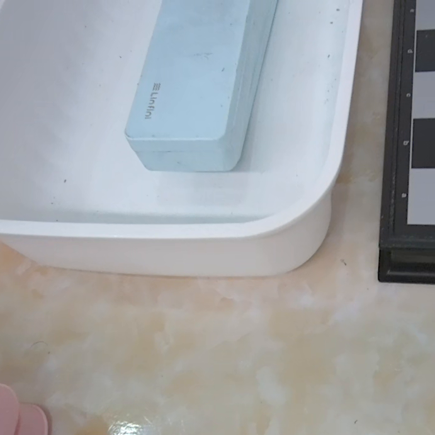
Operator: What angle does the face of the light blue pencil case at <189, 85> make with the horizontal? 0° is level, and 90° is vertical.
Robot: 1 deg
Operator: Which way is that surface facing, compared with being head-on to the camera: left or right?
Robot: Left
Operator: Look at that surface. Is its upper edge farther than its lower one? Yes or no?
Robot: Yes
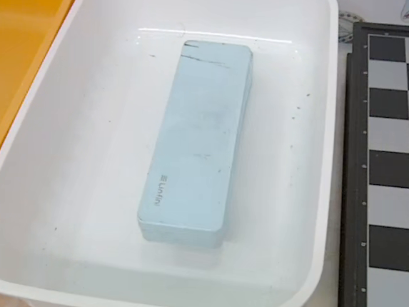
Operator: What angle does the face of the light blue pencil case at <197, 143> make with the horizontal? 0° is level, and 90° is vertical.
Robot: 2 deg
